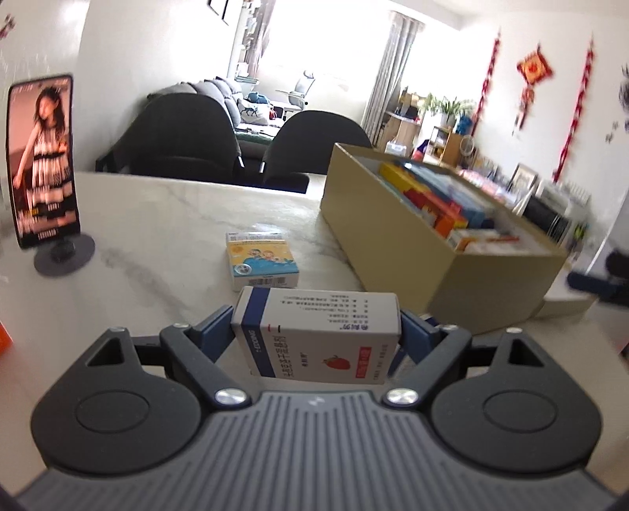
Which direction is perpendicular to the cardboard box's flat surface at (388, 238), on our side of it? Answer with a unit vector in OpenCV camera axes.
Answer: (-0.95, -0.02, -0.32)
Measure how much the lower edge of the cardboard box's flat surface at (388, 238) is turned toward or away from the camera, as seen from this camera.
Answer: 4° toward the camera.
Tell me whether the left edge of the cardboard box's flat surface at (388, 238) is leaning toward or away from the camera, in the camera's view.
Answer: Away from the camera.
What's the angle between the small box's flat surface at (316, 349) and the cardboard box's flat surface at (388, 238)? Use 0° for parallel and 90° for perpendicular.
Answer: 71°.
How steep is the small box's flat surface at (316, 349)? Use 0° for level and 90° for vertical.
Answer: 87°.
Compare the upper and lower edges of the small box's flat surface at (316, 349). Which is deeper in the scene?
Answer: The lower edge.
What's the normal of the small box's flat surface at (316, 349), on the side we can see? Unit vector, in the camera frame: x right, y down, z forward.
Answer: (-0.09, 0.60, -0.79)
